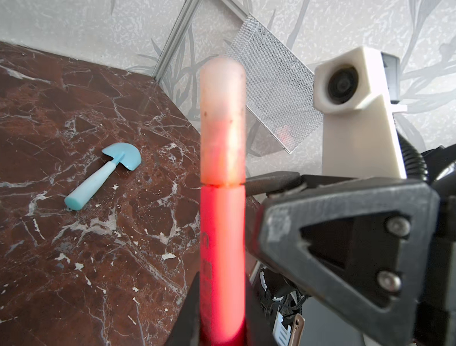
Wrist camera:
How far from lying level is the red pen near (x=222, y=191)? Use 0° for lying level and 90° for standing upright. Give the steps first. Ends: upper (x=225, y=56); lower (x=218, y=345)
Axis, lower to upper (right, down, forward): [0.03, -1.00, 0.00]
Up: [0.62, -0.63, -0.47]
Result: 41°
